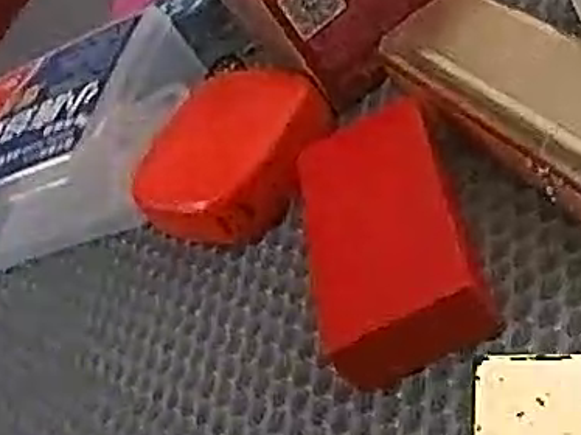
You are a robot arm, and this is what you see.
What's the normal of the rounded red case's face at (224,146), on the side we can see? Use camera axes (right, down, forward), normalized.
[-0.52, -0.57, -0.64]

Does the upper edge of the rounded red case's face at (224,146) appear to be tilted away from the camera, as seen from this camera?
Yep

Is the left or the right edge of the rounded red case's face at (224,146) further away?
The left edge

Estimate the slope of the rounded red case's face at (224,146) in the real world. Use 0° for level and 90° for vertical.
2 degrees

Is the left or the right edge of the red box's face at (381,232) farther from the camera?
The left edge

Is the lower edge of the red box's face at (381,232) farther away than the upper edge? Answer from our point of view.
Nope

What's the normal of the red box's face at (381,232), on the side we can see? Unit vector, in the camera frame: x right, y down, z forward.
[-0.52, -0.58, -0.62]

